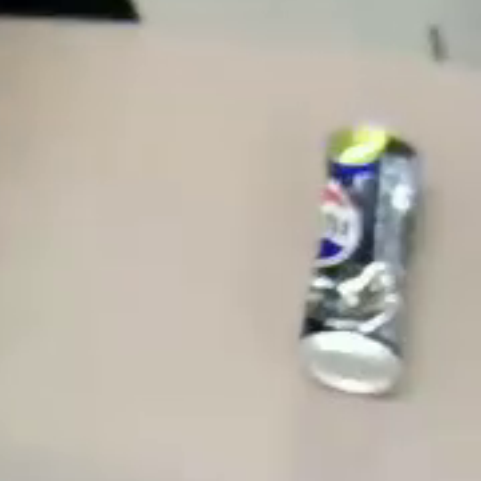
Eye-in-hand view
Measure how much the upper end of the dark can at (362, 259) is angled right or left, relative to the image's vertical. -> 8° right
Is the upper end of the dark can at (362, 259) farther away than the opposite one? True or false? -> True
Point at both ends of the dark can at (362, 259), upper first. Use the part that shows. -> (376, 127) and (340, 390)
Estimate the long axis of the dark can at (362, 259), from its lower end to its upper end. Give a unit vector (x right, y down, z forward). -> [0.20, -0.89, 0.41]
